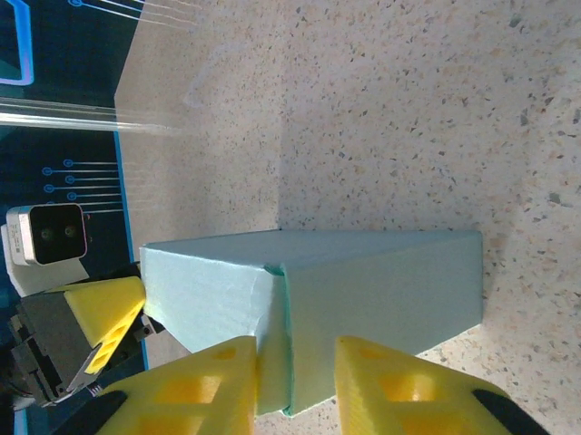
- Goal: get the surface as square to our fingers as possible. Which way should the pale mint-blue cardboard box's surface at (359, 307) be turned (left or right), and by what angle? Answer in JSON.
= {"turn": "left", "degrees": 36}
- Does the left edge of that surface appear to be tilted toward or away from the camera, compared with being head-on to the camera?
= toward
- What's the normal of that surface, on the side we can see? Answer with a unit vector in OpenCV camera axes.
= x=0.55, y=0.03, z=-0.84
